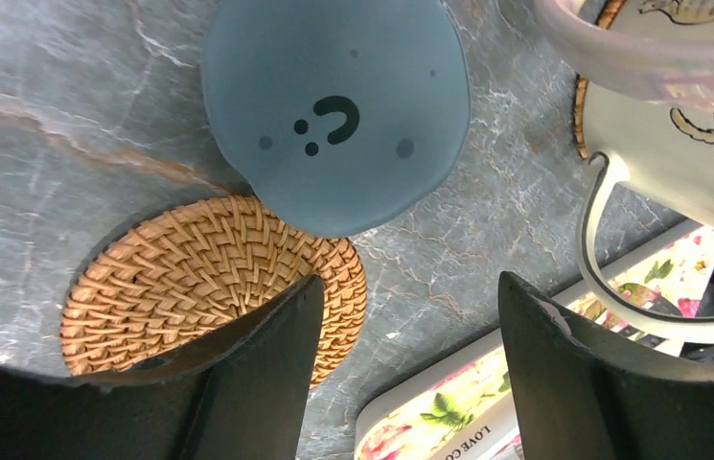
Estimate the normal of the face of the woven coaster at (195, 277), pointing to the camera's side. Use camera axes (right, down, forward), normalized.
(0.35, 0.30, -0.89)
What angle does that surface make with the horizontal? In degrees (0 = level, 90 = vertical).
10°
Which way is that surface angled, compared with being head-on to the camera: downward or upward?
down
